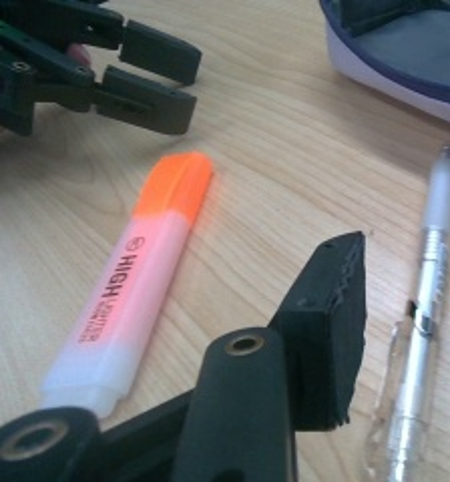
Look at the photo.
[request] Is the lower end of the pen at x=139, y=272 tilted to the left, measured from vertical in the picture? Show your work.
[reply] Ends: lower x=75, y=413; upper x=193, y=151
Result: Yes.
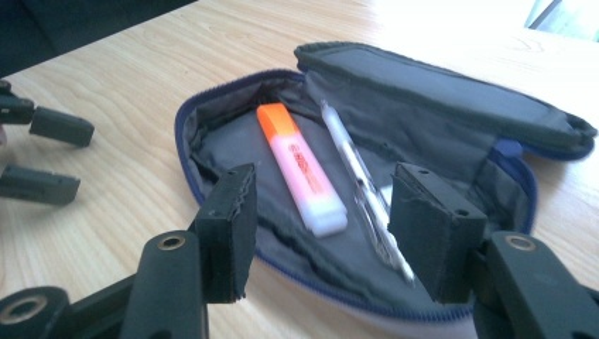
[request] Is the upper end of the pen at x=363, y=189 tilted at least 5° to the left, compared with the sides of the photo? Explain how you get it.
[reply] Ends: upper x=325, y=99; lower x=404, y=286
Result: Yes.
